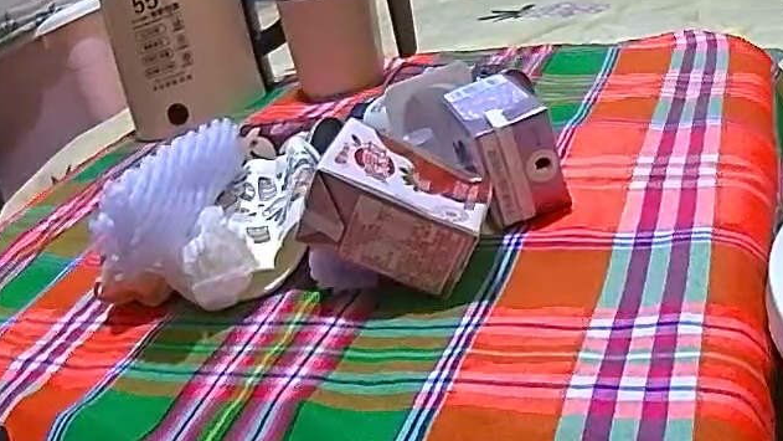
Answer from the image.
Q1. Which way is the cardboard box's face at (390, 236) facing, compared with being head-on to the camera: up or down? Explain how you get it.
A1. Normal (right, down, forward): [-0.19, 0.47, -0.86]
Result: Down

